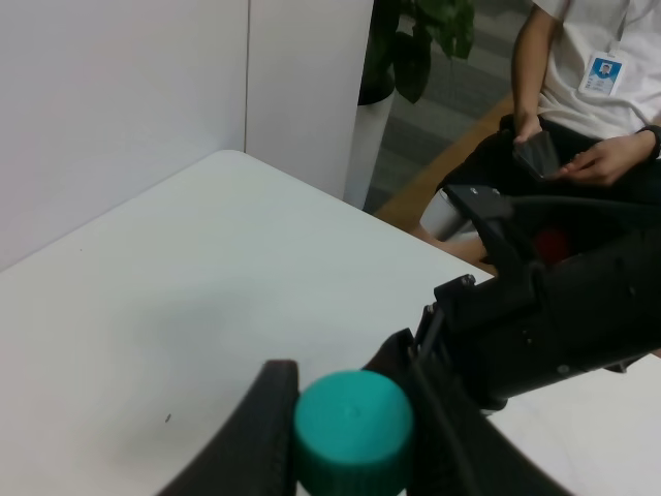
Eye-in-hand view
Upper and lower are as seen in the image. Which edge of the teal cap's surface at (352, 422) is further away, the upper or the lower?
Upper
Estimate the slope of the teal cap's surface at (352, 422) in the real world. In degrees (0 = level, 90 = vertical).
10 degrees
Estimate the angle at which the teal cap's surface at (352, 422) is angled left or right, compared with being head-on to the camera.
Right by 5 degrees
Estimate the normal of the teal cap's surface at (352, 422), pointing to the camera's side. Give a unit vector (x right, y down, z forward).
x=0.04, y=-0.85, z=-0.52
